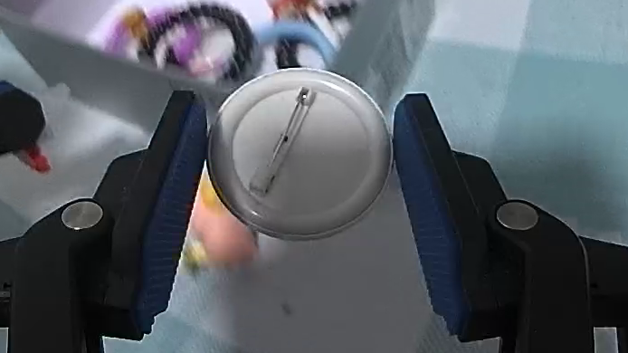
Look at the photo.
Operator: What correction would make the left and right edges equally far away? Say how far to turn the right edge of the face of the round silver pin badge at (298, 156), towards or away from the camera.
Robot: Turn it 1° away from the camera.
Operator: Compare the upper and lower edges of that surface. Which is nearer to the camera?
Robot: Lower.
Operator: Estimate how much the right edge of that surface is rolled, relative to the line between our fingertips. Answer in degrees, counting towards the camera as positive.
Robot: 1
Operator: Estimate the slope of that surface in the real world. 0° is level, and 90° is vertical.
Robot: 18°.
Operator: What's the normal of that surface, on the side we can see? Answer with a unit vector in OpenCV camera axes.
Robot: x=0.00, y=-0.30, z=-0.95
